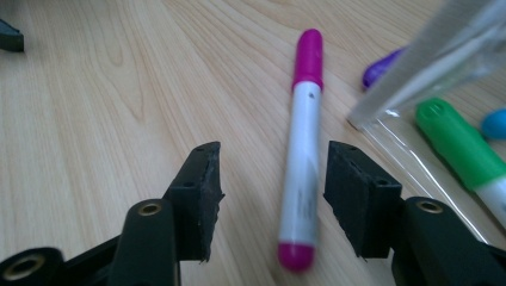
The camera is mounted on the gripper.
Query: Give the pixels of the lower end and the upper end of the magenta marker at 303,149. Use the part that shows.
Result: 295,271 and 310,29
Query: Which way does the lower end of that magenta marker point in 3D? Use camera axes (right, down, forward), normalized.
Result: (-0.14, 0.88, -0.46)
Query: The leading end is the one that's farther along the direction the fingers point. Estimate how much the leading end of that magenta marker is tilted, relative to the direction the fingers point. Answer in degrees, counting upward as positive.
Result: 45
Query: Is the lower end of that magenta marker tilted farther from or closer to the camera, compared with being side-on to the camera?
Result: closer to the camera
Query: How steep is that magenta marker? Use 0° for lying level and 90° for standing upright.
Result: 2°
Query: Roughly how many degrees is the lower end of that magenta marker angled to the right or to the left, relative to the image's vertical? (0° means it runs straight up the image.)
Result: 4° to the left
